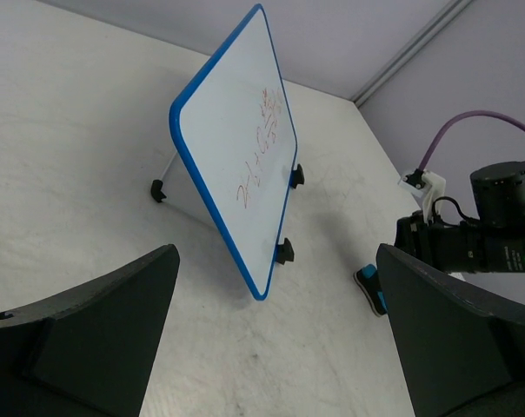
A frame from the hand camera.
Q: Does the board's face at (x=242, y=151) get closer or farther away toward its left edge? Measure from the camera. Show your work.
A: Normal (right, down, forward): [0.94, -0.09, -0.32]
Result: closer
